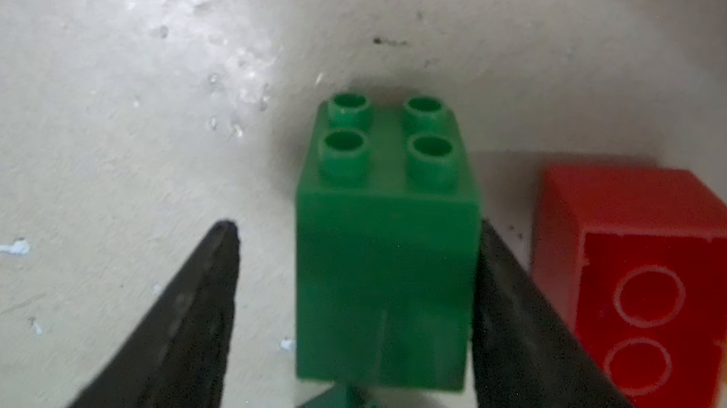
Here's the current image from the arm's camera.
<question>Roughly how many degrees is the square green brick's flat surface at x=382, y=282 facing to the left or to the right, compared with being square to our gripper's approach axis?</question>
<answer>5° left</answer>
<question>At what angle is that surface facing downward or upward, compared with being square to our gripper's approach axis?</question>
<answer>19° up</answer>
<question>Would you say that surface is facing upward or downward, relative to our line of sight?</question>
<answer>down</answer>
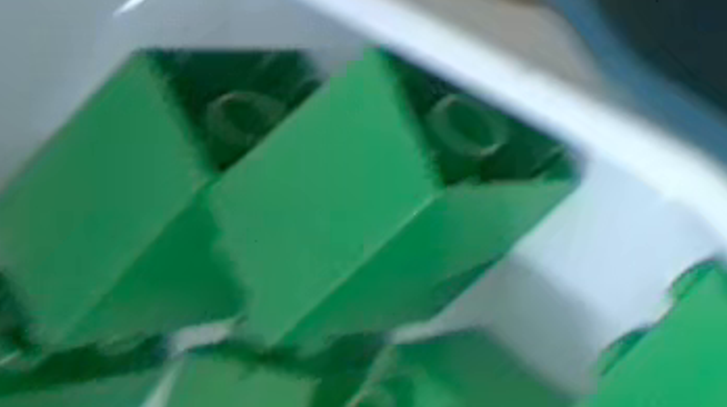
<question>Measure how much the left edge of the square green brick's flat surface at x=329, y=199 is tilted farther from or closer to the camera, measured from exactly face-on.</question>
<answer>48° farther</answer>
